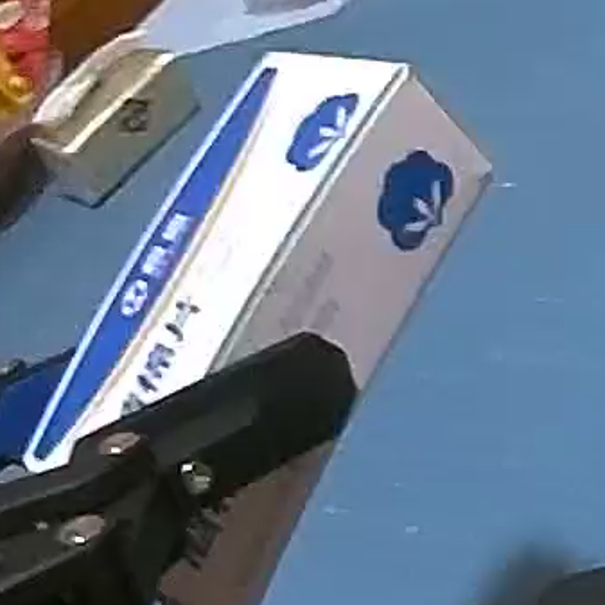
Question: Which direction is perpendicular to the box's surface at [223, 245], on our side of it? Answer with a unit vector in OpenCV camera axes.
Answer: x=-0.67, y=-0.50, z=-0.55

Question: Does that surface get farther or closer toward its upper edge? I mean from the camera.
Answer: farther

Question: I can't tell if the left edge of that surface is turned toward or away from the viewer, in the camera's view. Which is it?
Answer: away

